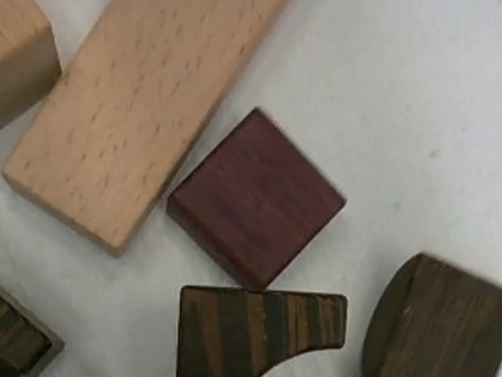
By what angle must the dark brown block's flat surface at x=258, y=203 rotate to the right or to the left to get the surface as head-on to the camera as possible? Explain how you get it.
Normal (right, down, forward): (0.16, -0.20, -0.97)
Result: turn it left by 10 deg
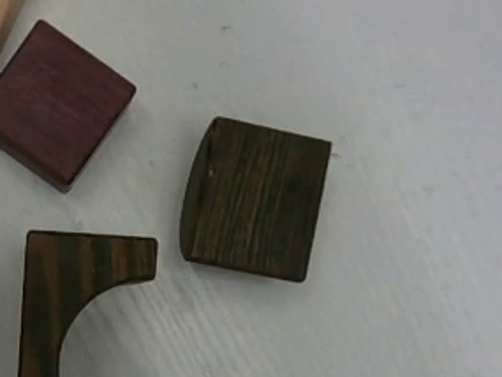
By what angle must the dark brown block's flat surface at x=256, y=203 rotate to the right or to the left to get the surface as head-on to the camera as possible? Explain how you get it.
Normal (right, down, forward): (0.28, -0.13, -0.95)
Result: turn it left by 17 deg
